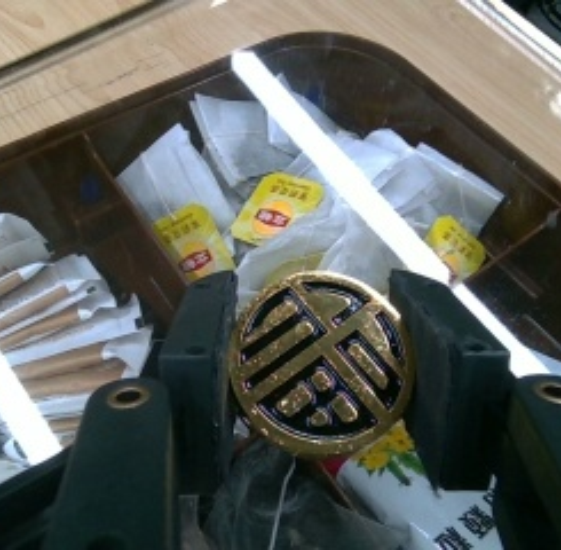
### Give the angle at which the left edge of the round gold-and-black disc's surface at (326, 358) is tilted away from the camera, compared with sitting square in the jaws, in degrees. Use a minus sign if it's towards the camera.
2

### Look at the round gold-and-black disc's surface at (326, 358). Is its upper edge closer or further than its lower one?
further

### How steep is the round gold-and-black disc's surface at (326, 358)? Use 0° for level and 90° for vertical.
11 degrees

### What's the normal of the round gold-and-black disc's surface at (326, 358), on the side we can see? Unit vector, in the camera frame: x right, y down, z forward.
x=0.00, y=-0.35, z=-0.94

